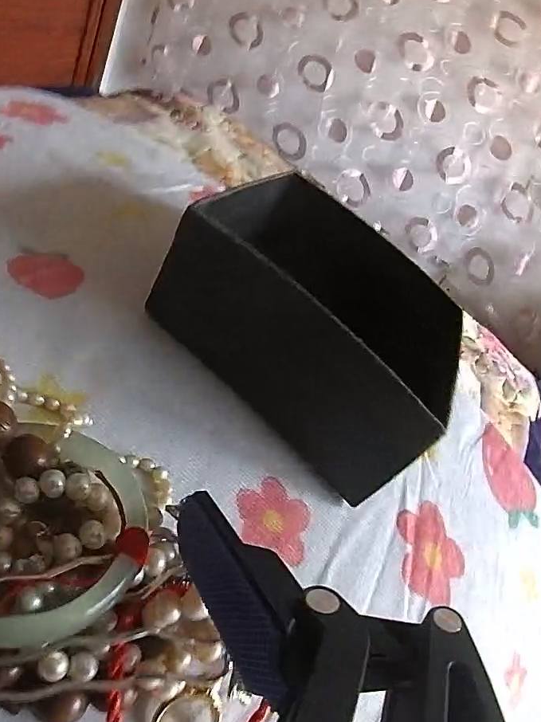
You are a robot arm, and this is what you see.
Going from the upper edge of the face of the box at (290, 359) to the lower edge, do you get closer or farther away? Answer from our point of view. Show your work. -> Normal (right, down, forward): (-0.41, 0.42, -0.81)
Result: farther away
